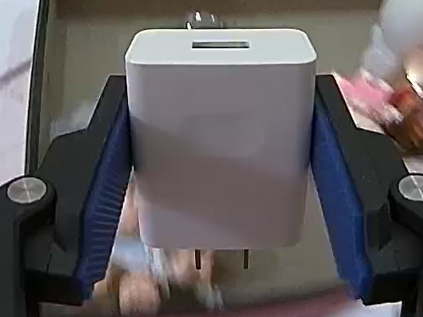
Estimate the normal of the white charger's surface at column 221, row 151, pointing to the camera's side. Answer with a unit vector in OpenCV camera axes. [-0.05, 0.42, -0.91]
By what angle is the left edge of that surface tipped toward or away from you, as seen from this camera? Away by 2 degrees
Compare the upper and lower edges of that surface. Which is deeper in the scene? Lower
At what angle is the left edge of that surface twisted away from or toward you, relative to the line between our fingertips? Away by 3 degrees
